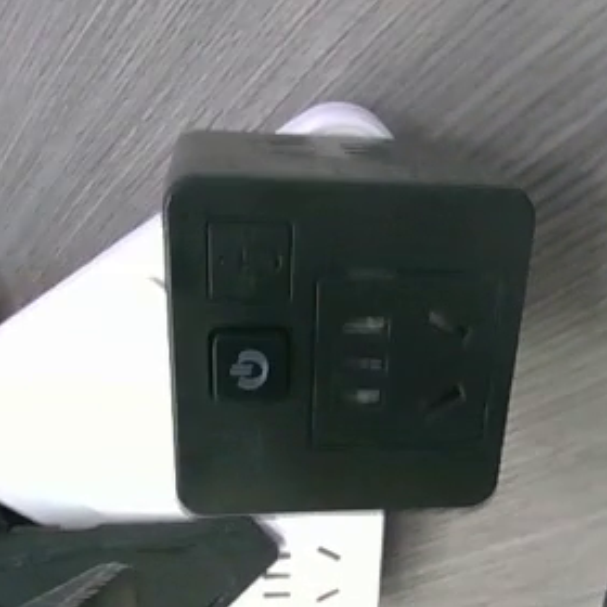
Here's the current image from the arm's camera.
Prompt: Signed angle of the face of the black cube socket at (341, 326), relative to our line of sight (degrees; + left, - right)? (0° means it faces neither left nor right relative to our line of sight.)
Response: -6

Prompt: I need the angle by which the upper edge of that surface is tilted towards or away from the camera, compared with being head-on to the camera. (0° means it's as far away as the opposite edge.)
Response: Towards by 14 degrees.

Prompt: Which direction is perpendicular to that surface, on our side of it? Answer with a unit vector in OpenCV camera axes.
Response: (0.05, 0.21, -0.98)

